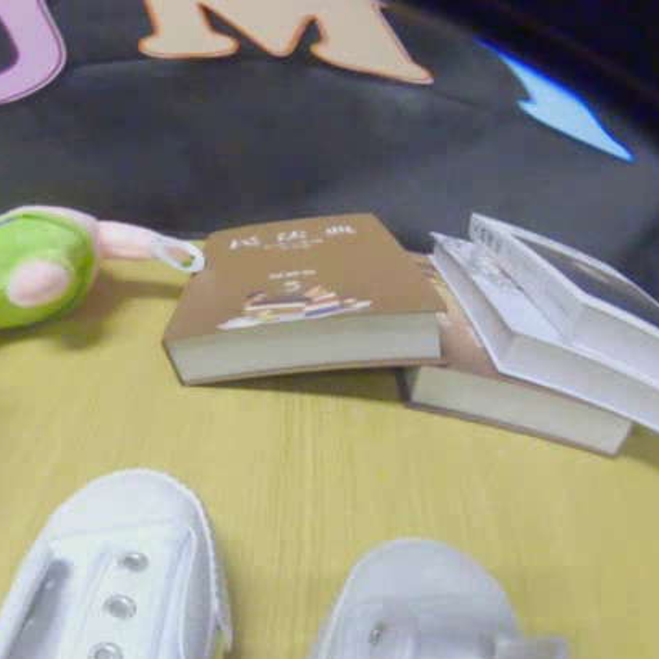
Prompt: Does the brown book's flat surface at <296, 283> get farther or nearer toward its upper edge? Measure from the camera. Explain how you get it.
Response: Normal (right, down, forward): [-0.15, -0.86, -0.48]
Result: farther

